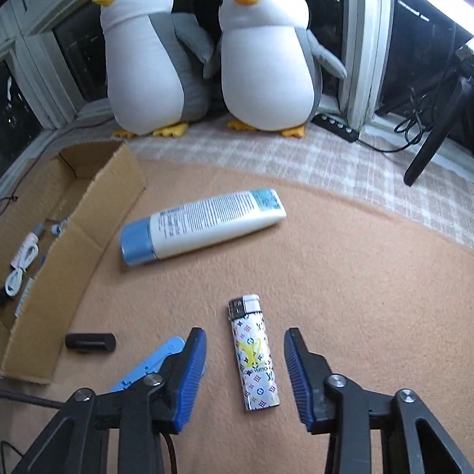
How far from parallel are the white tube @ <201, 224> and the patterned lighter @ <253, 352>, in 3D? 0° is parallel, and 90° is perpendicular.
83 degrees
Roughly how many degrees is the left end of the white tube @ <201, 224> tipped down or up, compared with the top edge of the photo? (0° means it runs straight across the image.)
16 degrees down
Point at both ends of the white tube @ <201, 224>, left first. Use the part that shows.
<121, 249> and <283, 203>
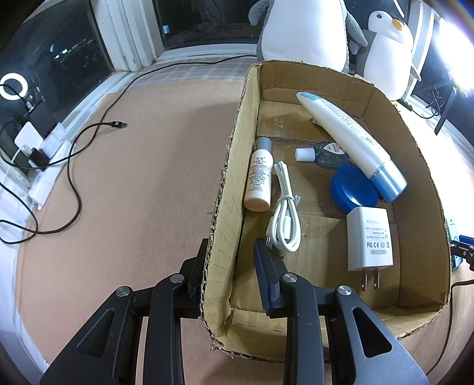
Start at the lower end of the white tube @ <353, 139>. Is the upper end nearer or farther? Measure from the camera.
Farther
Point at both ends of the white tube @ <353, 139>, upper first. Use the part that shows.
<299, 90> and <397, 197>
